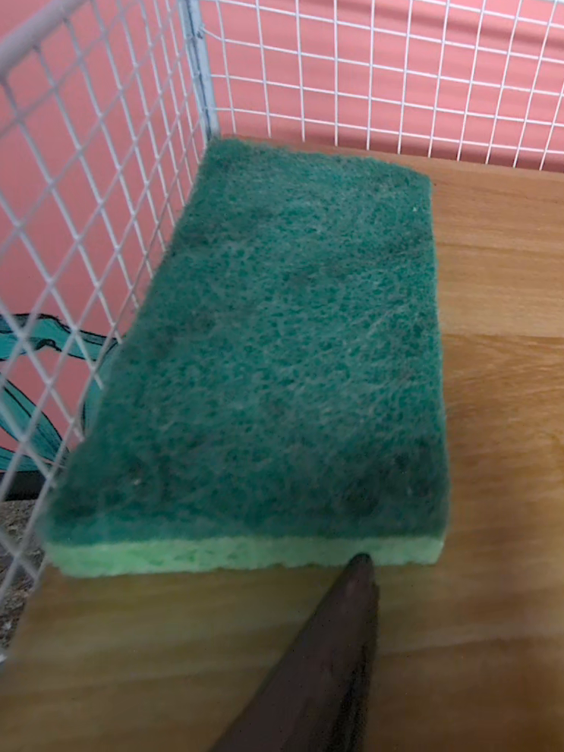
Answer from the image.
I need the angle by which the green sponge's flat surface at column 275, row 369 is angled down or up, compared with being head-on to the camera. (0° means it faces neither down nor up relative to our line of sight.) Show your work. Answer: Normal (right, down, forward): (-0.05, -0.58, -0.81)
Result: 36° up
